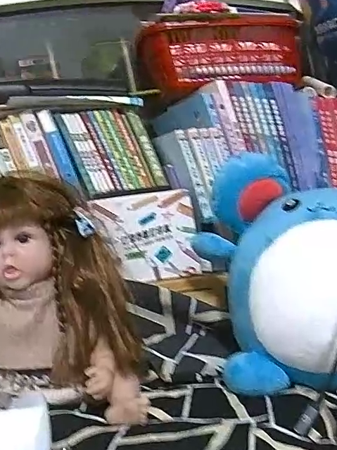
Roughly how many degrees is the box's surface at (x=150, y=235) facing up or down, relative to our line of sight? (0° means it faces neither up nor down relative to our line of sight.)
0°
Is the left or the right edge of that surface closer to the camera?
The left edge
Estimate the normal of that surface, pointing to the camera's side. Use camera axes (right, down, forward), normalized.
(0.31, -0.02, -0.95)
